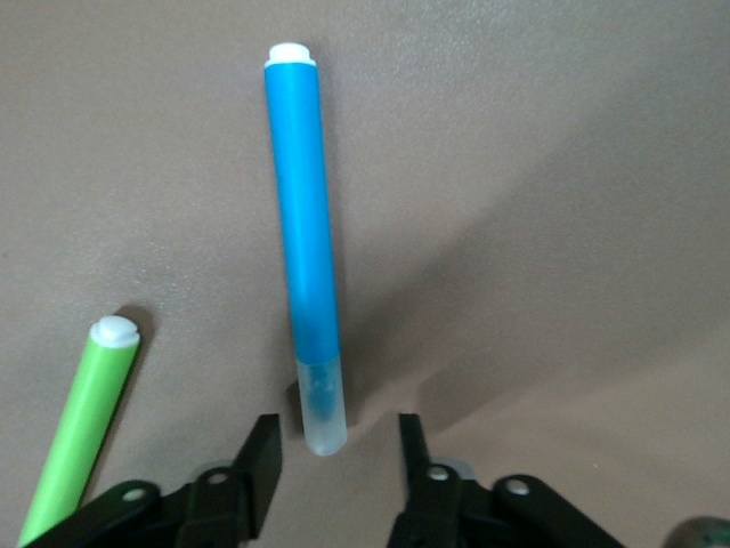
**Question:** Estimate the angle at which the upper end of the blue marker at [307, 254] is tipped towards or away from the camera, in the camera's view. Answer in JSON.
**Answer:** {"direction": "towards", "degrees": 15}

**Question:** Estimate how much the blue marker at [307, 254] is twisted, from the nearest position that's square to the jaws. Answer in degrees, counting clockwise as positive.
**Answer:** -2

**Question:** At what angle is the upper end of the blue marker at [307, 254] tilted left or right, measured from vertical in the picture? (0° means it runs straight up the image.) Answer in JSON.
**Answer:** {"direction": "left", "degrees": 5}

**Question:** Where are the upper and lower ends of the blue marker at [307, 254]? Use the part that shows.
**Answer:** [290, 43] and [325, 455]

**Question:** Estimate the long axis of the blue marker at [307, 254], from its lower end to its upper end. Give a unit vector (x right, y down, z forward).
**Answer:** (-0.05, -0.96, -0.27)

